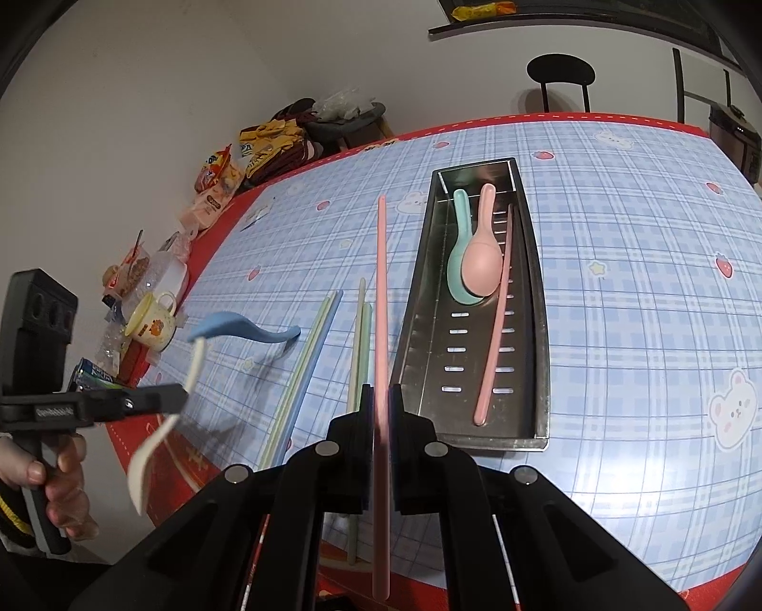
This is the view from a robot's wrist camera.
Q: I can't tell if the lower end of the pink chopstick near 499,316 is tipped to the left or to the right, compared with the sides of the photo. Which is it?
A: left
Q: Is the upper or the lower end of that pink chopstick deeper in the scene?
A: the upper end
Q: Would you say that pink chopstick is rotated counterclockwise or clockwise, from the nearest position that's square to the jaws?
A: CW
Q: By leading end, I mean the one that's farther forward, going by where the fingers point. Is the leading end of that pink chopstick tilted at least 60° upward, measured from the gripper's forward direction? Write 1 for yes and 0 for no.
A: 0
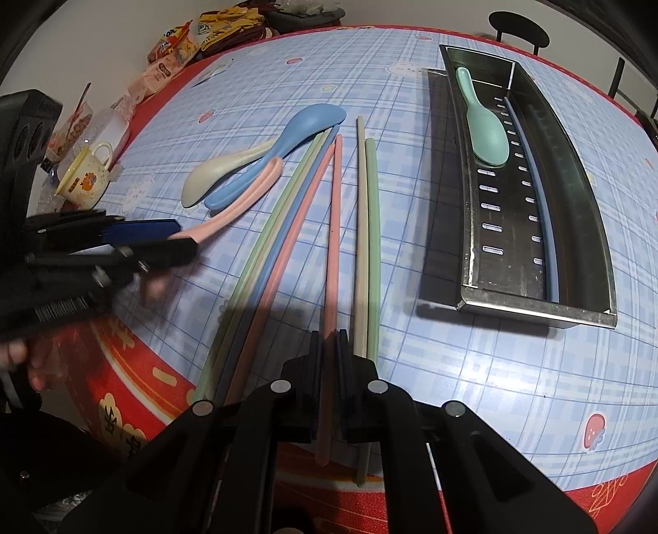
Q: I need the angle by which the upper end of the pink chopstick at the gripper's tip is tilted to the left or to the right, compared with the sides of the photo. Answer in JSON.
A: {"direction": "right", "degrees": 3}
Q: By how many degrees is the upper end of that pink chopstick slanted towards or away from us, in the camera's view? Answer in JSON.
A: {"direction": "away", "degrees": 23}
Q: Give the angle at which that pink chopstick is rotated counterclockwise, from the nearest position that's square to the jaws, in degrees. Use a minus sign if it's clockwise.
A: -3
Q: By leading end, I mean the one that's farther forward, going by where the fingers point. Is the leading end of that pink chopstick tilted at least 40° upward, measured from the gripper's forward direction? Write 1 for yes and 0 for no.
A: 1
